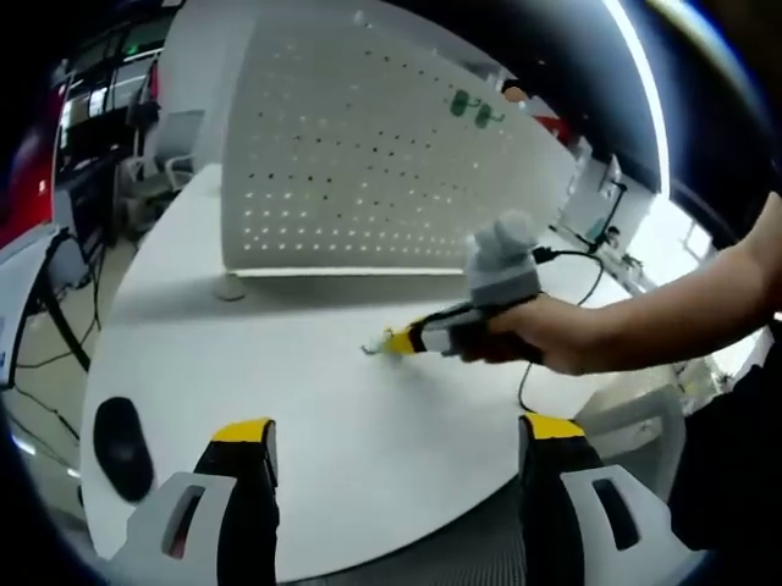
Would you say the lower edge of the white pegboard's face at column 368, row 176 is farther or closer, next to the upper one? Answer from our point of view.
farther

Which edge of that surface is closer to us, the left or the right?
left

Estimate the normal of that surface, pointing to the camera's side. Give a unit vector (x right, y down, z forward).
[0.41, 0.64, -0.65]

